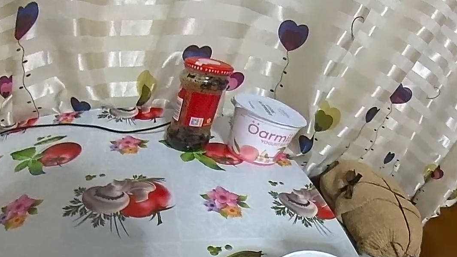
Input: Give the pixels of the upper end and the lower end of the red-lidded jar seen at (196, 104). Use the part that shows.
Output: (210, 58) and (185, 151)
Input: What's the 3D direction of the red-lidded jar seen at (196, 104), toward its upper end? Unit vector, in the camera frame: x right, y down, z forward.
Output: x=0.27, y=-0.88, z=-0.39
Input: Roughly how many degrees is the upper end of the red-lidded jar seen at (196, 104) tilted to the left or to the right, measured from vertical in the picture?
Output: 15 deg to the right
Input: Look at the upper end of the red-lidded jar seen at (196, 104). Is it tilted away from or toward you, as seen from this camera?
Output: toward me
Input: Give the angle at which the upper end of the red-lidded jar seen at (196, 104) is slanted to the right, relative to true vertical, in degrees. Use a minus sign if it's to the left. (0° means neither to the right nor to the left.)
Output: -1
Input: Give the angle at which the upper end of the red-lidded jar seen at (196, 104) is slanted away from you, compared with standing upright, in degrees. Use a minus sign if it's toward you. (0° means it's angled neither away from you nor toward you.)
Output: -1
